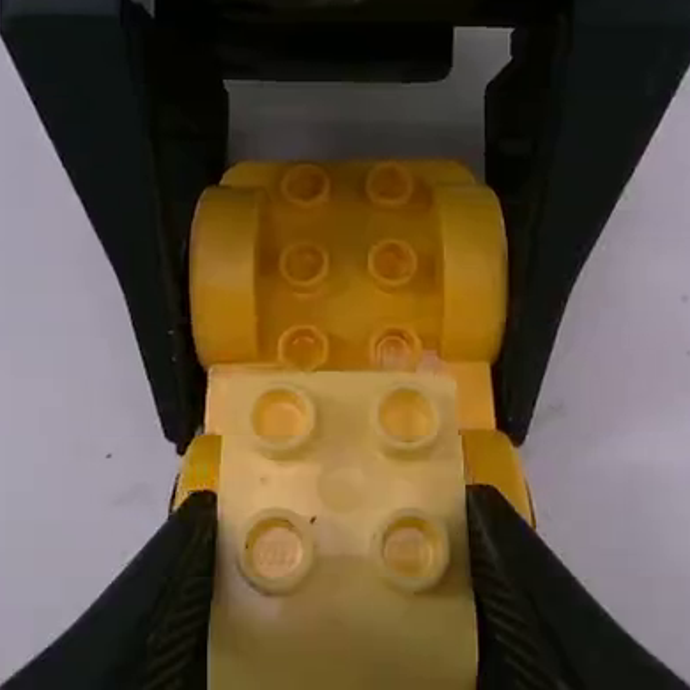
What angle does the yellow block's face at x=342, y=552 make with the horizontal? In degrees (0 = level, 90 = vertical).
5°
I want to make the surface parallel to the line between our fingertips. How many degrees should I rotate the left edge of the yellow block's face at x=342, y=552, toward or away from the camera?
0°
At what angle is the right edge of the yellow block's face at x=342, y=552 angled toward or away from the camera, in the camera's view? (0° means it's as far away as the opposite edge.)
2° toward the camera
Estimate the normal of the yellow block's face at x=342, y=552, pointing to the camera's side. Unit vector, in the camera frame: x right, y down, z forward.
(-0.02, -0.37, -0.93)
